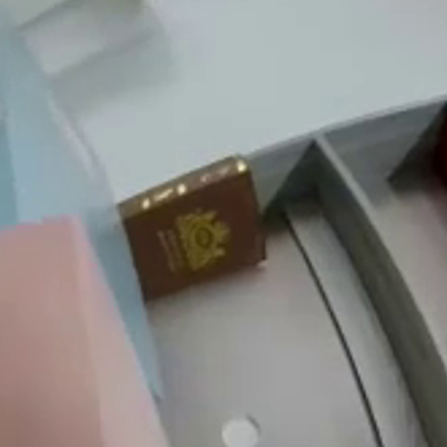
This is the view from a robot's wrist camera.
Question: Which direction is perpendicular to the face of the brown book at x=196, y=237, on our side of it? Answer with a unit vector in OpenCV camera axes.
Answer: (0.29, 0.54, -0.79)

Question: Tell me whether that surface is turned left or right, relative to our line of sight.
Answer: right

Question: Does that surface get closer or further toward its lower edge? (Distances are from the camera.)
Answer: further

